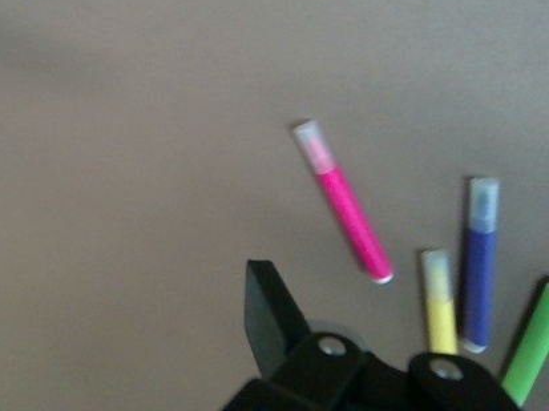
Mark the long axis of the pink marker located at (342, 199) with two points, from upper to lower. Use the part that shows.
(303, 124) and (385, 282)
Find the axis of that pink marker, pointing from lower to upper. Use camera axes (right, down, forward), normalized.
[-0.42, -0.82, -0.40]
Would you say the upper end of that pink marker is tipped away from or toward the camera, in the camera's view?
toward the camera
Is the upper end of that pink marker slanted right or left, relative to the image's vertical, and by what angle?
left by 27°
